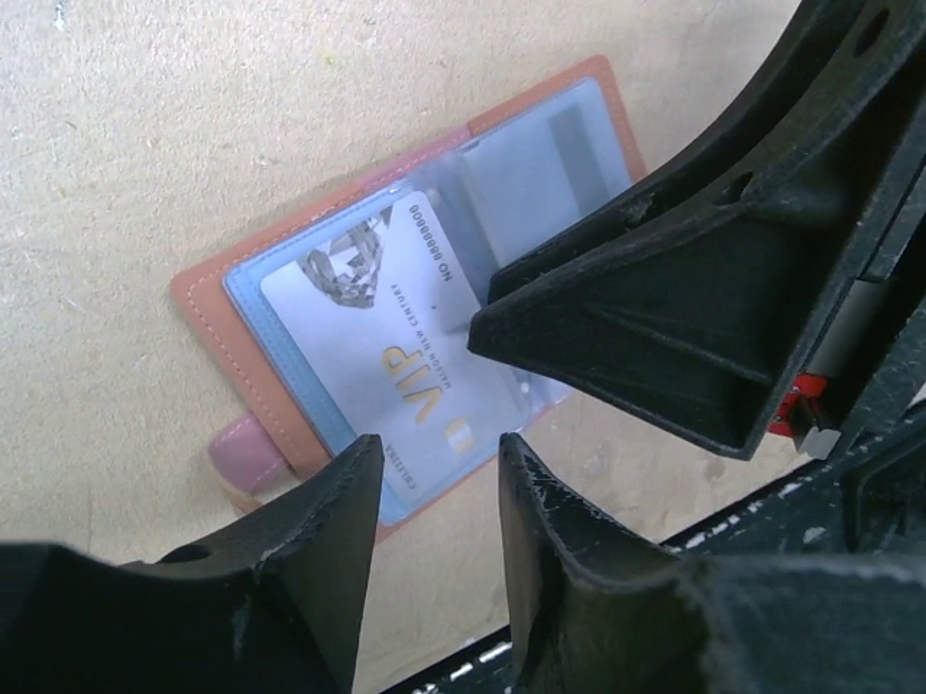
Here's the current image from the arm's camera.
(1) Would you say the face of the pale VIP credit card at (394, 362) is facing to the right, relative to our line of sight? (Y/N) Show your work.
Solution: Normal (right, down, forward): (0.46, 0.20, -0.86)
Result: Y
